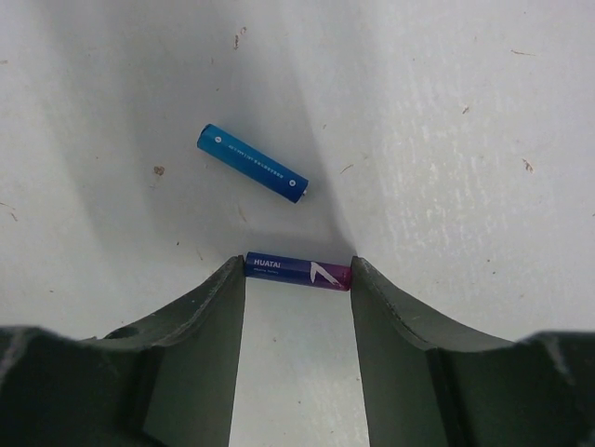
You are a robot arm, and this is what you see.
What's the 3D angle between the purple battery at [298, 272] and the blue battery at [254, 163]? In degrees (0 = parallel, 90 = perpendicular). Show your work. Ends: left [245, 263]; right [351, 280]
Axis, right to left (right, down, forward): [-0.99, -0.16, 0.02]
Other ends: right [305, 193]; left [201, 132]
Other axis, left to right: [0.86, 0.49, 0.11]
Result: 22 degrees
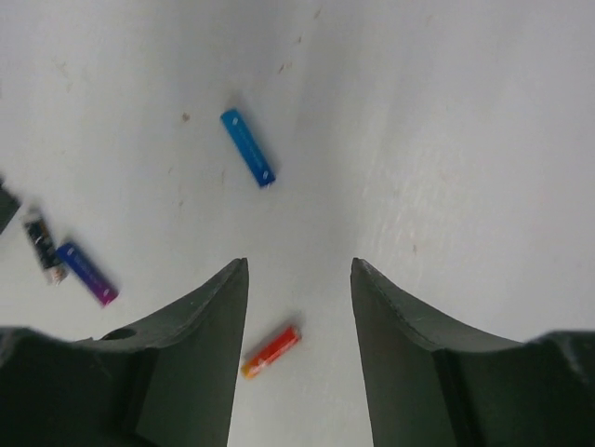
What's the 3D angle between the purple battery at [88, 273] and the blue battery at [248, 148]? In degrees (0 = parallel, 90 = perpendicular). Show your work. Ends: upper [63, 244]; lower [112, 301]
Axis, lower to upper (right, down, forward): [-0.60, -0.79, -0.12]
Other ends: upper [227, 111]; lower [269, 184]
Other axis, lower to upper: [-0.49, -0.86, -0.16]
Result: 8 degrees
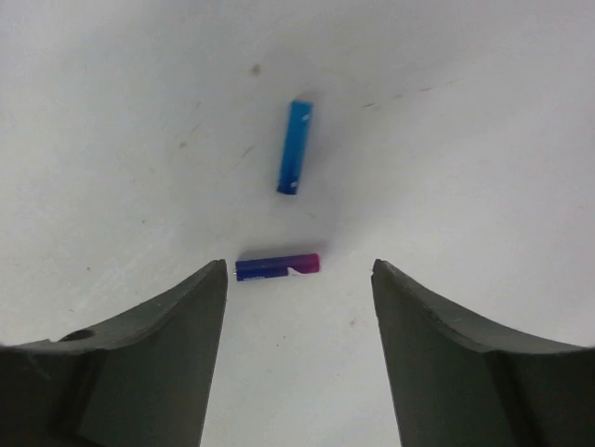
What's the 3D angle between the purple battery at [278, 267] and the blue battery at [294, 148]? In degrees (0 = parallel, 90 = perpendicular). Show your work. Ends: right [319, 262]; left [236, 271]
Axis, left to right (right, down, forward): [0.97, -0.08, 0.23]
Other ends: upper [302, 101]; lower [286, 194]
Other axis, lower to upper: [0.17, -0.95, -0.25]
Result: 80 degrees
